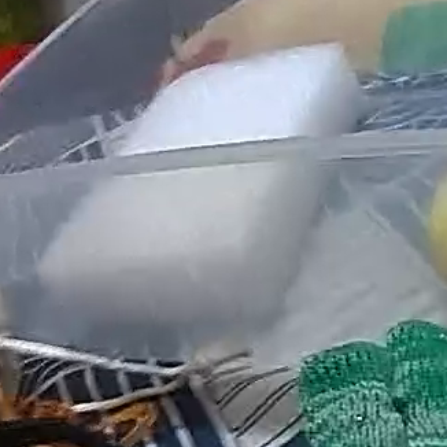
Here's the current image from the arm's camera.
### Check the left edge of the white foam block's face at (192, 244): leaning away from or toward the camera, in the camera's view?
away

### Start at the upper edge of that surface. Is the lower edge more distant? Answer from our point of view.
yep

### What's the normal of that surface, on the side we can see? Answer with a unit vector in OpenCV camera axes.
x=-0.40, y=0.69, z=-0.60

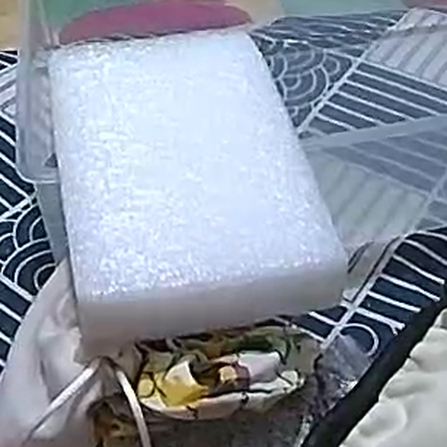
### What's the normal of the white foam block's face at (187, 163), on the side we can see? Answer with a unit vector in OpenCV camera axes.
x=0.02, y=-0.59, z=-0.81

